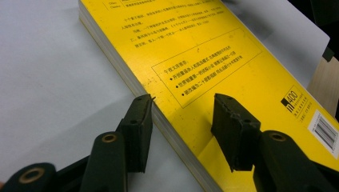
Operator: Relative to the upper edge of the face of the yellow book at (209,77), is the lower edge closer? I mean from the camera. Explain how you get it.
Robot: Normal (right, down, forward): [0.33, -0.43, -0.84]
Result: yes
